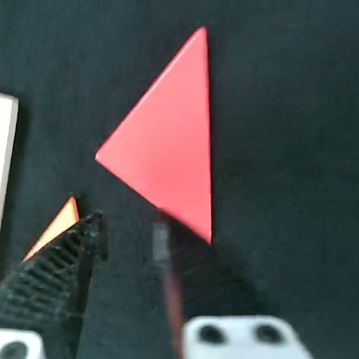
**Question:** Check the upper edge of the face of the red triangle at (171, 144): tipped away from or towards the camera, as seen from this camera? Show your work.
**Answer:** Normal (right, down, forward): [0.14, 0.28, -0.95]
Result: towards

